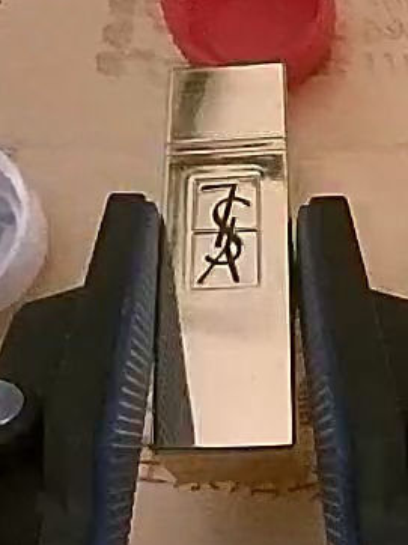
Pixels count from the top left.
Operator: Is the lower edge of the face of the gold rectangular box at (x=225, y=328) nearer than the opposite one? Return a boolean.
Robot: true
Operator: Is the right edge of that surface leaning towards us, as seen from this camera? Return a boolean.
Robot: true
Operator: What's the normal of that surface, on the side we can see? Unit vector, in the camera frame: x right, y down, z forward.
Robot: (-0.20, -0.35, -0.91)
